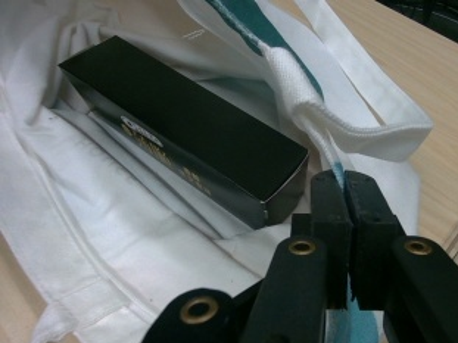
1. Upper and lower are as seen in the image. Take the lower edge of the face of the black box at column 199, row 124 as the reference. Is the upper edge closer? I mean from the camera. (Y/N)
N
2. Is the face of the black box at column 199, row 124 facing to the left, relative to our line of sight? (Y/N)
Y
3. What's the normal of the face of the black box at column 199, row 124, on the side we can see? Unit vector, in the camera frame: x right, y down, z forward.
(-0.12, -0.55, -0.82)
